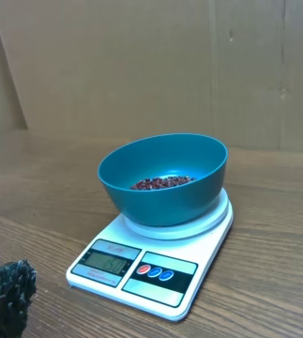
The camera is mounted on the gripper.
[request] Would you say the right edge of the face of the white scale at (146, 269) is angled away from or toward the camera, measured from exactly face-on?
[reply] toward the camera
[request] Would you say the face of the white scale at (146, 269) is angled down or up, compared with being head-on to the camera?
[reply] up
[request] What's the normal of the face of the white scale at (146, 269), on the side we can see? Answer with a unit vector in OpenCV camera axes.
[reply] [-0.21, -0.84, -0.50]
